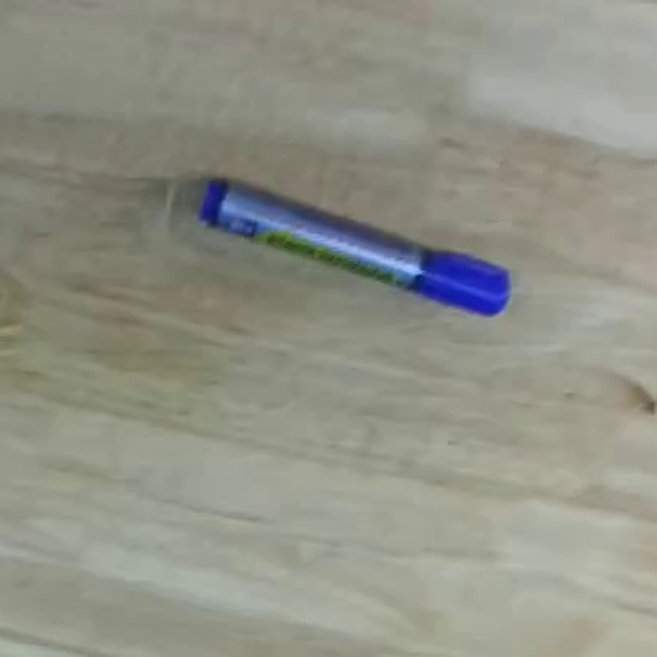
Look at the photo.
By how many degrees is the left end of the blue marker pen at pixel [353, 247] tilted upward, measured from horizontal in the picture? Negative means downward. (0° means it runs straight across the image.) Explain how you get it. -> Ends: left [200, 199]; right [509, 296]
Result: 17
